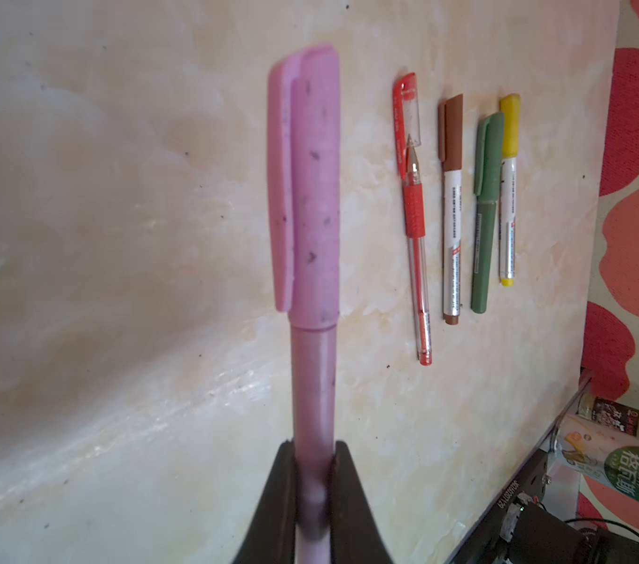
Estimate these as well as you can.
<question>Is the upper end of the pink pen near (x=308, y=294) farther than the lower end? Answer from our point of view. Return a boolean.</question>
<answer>False</answer>
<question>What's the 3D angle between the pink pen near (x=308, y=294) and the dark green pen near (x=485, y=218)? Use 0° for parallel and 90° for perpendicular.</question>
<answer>1°.</answer>
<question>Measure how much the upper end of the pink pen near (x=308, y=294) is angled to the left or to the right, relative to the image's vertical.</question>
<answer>Left by 3°.</answer>
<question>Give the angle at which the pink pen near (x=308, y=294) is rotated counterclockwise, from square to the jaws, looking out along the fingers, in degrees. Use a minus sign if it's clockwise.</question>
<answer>3</answer>
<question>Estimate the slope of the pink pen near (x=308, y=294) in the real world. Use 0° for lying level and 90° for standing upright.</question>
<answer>1°.</answer>
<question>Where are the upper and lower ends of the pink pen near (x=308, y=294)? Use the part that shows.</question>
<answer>(x=296, y=46) and (x=320, y=563)</answer>
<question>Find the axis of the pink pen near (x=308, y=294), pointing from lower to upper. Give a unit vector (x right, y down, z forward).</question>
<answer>x=-0.04, y=-0.97, z=-0.25</answer>
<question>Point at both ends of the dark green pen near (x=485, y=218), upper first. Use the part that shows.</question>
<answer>(x=491, y=113) and (x=478, y=313)</answer>
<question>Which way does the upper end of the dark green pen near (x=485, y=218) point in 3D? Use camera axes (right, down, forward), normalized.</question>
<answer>x=-0.05, y=-0.97, z=-0.24</answer>
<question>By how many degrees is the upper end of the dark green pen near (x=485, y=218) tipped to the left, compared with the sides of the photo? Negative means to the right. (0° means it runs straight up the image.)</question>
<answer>-4</answer>
